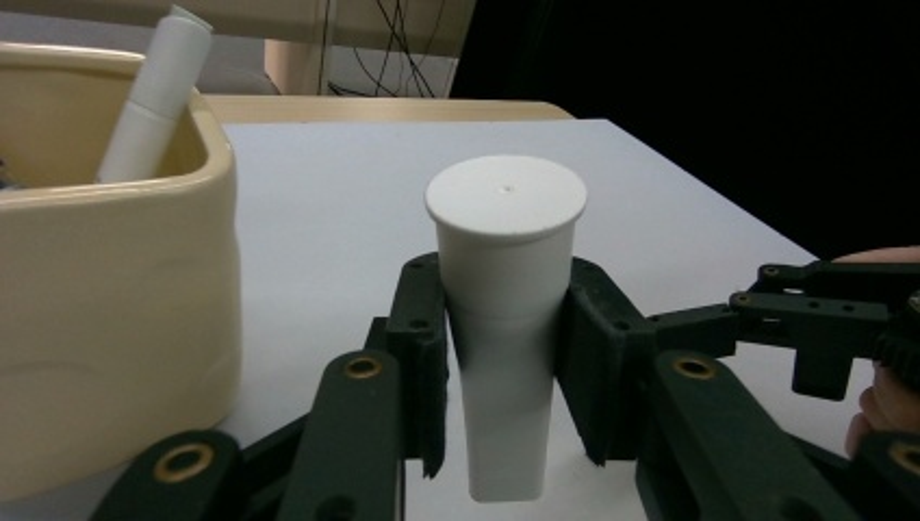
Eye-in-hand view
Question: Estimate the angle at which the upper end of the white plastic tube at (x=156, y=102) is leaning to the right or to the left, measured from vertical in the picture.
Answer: to the right by 23 deg

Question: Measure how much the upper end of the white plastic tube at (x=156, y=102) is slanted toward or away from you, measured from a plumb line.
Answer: away from me by 21 deg

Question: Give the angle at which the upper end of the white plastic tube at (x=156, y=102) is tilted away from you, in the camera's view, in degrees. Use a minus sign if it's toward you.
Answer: -4

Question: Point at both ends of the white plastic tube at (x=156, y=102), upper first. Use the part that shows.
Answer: (x=193, y=15) and (x=119, y=188)

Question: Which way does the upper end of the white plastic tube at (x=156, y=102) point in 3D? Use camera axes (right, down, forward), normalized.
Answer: (0.45, -0.89, -0.09)

